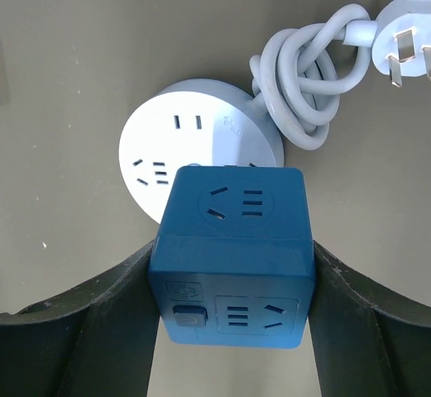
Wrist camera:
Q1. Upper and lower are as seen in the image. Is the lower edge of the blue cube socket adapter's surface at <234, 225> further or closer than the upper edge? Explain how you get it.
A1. Normal (right, down, forward): [-0.08, -0.71, -0.70]
Result: closer

